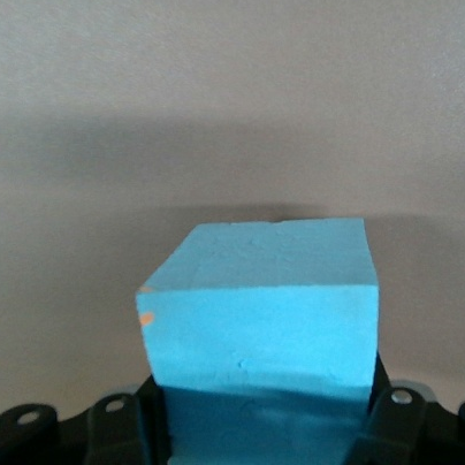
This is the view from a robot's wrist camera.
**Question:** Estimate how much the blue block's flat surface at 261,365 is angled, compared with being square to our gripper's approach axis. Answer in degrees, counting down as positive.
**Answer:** 9

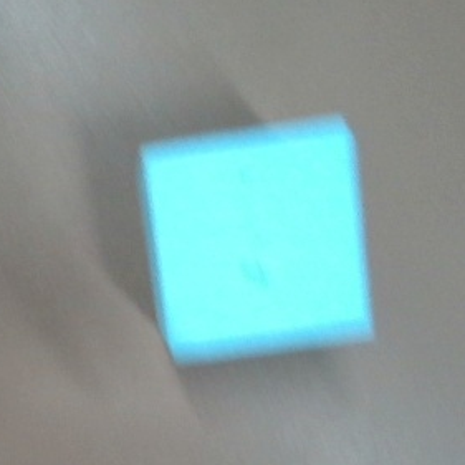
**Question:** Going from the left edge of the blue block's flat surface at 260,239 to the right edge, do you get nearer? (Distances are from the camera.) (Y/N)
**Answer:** N

